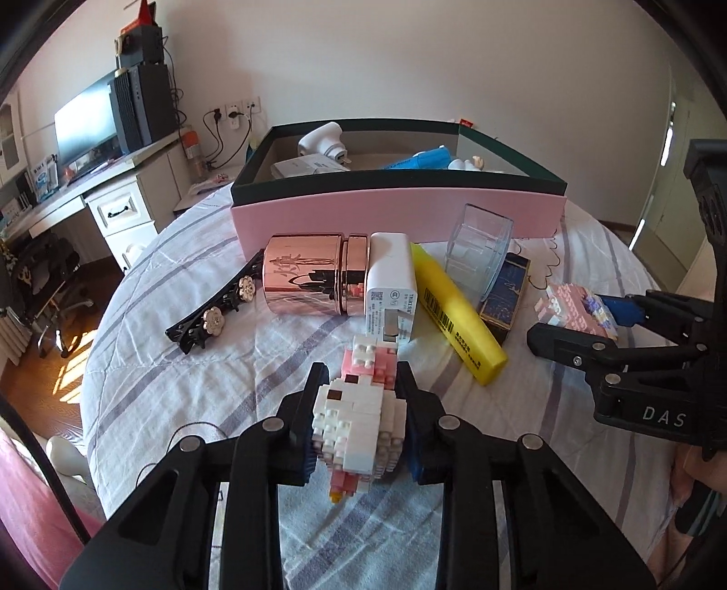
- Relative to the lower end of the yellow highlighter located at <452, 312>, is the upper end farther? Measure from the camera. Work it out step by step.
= Ends: upper <407, 246>; lower <494, 379>
Axis, lower to upper (right, down, forward): x=-0.33, y=-0.72, z=0.61
Result: yes
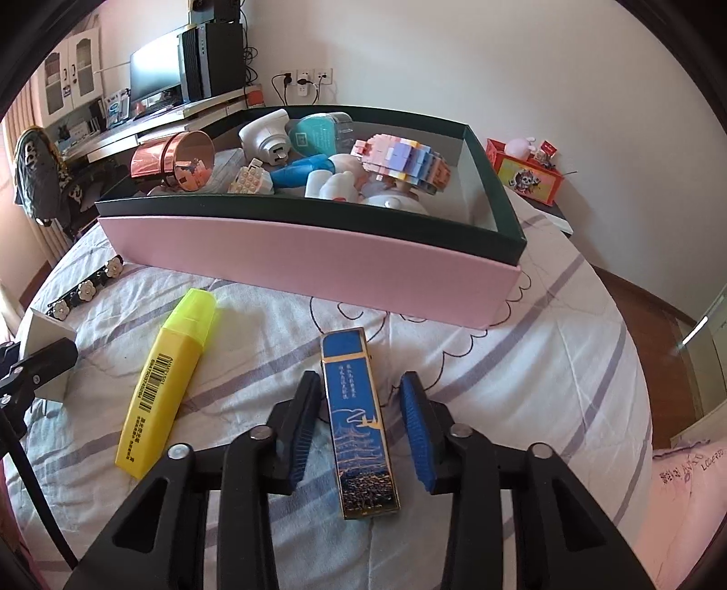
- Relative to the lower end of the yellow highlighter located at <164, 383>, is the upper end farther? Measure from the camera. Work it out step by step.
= Ends: upper <208, 291>; lower <134, 479>
Axis, lower to upper (right, down, forward): x=0.15, y=-0.77, z=0.63
Result: yes
